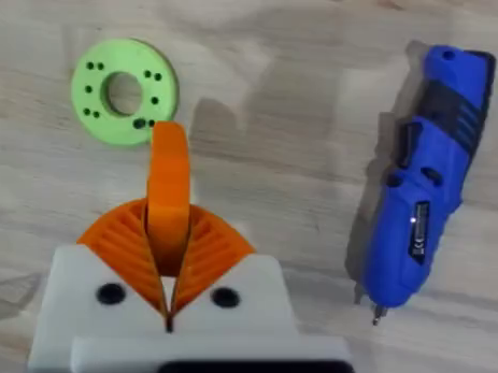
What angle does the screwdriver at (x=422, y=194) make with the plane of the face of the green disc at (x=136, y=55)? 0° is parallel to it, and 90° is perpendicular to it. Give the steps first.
Ends: upper (x=474, y=47); lower (x=375, y=325)
Axis, lower to upper (right, down, forward): (0.22, -0.95, -0.21)
Other normal: (0.03, 0.29, -0.96)
Result: 4°

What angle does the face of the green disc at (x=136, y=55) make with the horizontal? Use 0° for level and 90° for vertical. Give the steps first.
Normal (right, down, forward): (0.03, 0.29, -0.96)
Up: (0.04, 0.29, -0.96)
Result: 1°

